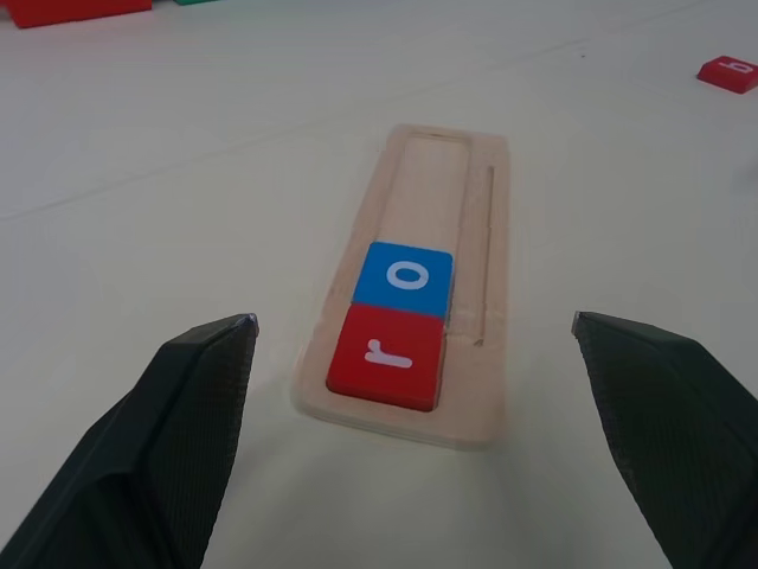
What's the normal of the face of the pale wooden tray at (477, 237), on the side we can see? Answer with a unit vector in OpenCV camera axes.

(0.01, -0.70, -0.71)

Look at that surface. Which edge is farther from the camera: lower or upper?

upper

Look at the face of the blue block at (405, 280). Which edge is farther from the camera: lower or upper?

upper

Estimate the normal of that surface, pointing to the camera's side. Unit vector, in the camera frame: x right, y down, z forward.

(0.04, -0.69, -0.72)

